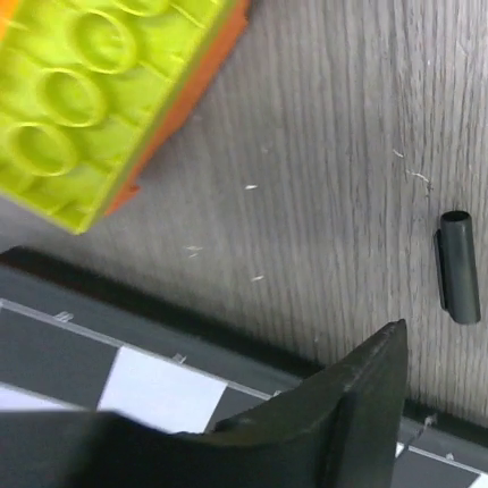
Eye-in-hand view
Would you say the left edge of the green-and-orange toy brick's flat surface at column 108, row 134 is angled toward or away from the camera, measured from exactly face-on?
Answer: Away.
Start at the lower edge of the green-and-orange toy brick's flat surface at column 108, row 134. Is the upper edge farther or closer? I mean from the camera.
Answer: Closer.
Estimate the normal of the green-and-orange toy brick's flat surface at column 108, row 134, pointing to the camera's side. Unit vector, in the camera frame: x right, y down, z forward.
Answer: (-0.28, 0.43, -0.86)
